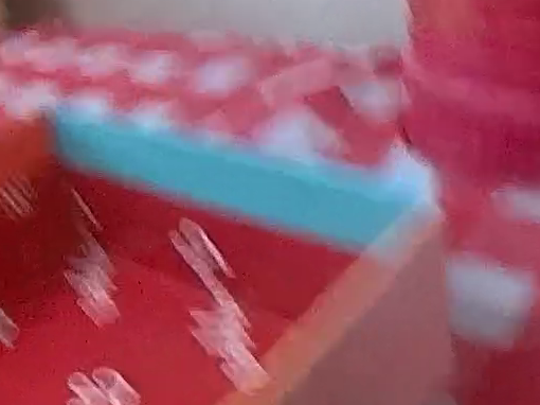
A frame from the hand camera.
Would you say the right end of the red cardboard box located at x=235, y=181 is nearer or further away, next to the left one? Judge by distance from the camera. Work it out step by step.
Ends: right x=422, y=229; left x=52, y=131
Axis, left to right (right, down, forward): (0.75, 0.20, -0.62)
Result: Nearer.
